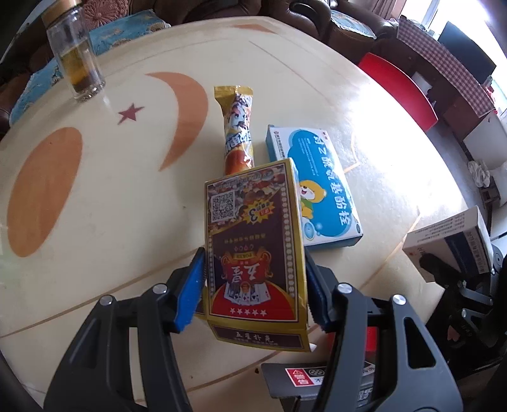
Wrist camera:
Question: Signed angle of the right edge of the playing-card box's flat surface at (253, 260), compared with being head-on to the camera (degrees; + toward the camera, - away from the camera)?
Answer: 28

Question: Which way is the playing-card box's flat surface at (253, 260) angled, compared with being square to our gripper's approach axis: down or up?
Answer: Up

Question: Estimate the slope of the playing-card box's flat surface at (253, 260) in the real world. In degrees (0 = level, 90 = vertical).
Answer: 34 degrees

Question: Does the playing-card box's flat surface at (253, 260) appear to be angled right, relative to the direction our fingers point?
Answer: No

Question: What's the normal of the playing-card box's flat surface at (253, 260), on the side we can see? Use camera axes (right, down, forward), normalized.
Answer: x=-0.47, y=-0.31, z=-0.83

